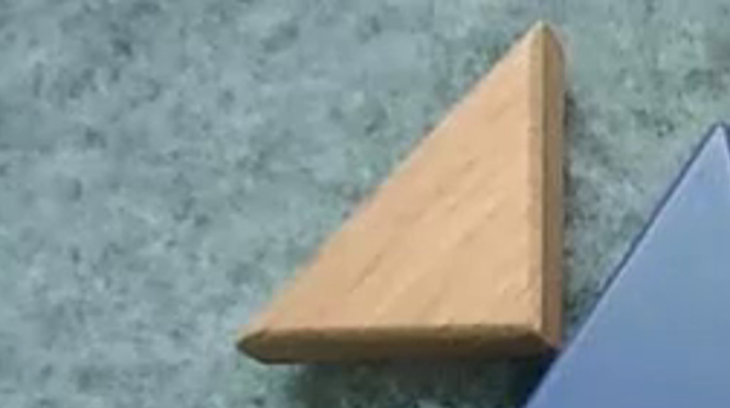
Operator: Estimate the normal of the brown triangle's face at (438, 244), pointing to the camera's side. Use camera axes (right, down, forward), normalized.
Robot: [-0.43, -0.42, -0.80]
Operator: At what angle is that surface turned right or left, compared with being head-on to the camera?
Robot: left by 25 degrees
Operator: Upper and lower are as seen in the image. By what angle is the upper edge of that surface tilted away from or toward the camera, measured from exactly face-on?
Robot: away from the camera by 26 degrees
